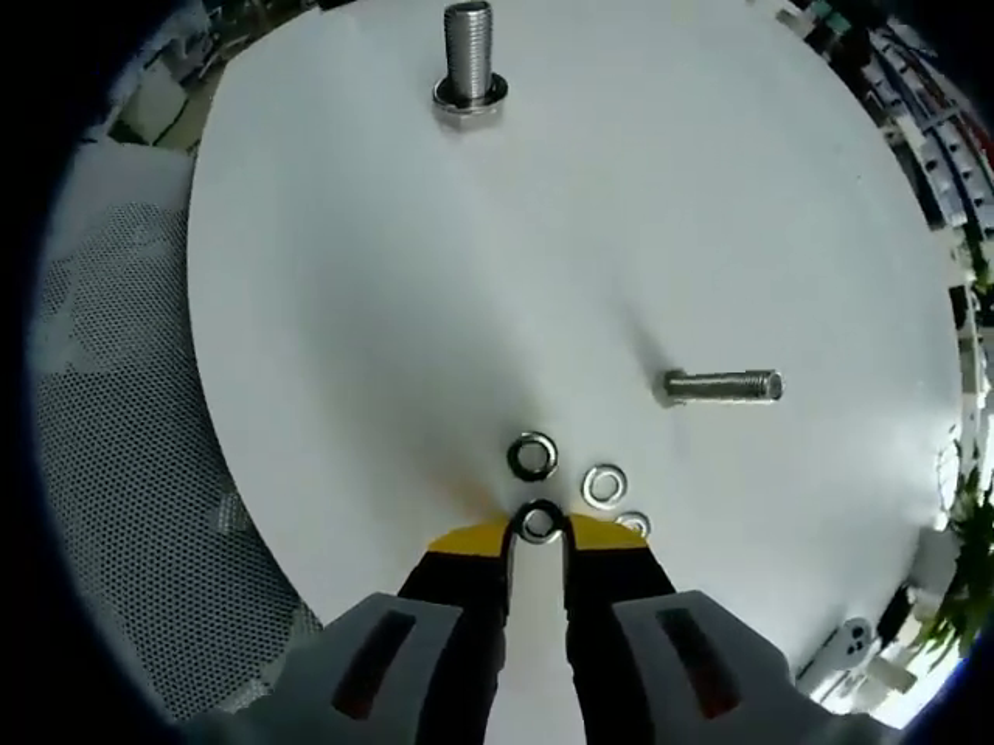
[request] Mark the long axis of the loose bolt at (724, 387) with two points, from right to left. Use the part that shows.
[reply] (783, 386) and (663, 387)
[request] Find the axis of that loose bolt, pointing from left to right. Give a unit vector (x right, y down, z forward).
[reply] x=0.02, y=-0.04, z=-1.00
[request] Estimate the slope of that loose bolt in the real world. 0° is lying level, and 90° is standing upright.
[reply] 90 degrees
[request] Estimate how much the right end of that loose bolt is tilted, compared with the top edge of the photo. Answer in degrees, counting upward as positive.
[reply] 0
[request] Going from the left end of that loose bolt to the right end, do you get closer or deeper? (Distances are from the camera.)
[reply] Closer
